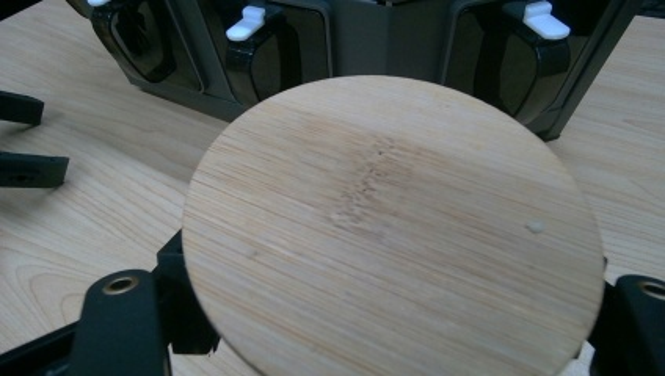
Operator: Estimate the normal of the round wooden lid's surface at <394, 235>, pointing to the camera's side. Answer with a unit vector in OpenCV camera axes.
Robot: x=-0.02, y=-0.59, z=-0.81
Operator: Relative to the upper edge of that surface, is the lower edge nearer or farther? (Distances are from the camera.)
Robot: Nearer.
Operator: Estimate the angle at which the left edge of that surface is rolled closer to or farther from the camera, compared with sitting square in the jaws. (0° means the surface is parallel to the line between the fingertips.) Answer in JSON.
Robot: {"direction": "farther", "degrees": 2}
